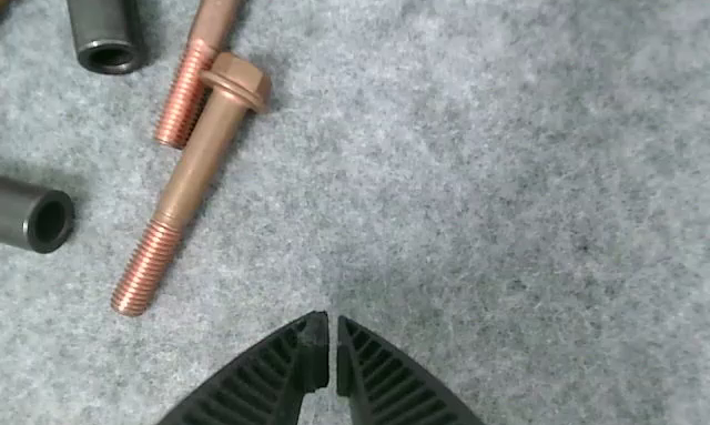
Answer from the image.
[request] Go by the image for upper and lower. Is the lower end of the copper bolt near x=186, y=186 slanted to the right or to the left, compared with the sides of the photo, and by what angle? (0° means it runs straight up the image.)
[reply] 25° to the left
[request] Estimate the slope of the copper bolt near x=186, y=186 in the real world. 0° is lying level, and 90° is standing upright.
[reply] 4°
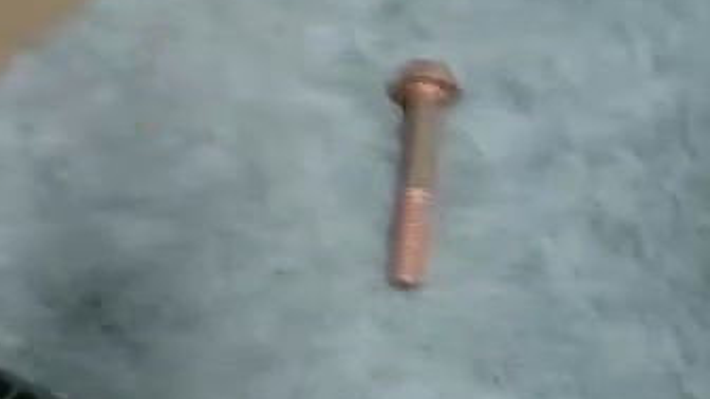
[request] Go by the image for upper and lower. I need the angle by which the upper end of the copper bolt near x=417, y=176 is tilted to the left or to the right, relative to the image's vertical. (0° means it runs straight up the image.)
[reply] 5° to the right
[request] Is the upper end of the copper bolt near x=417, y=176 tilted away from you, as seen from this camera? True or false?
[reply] true
